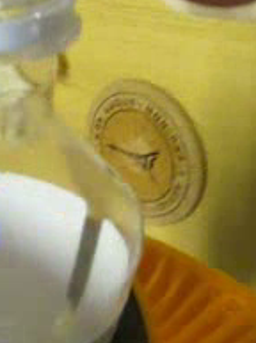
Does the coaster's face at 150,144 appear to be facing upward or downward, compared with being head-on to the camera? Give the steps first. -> Normal (right, down, forward): (-0.74, 0.28, -0.62)
Result: down
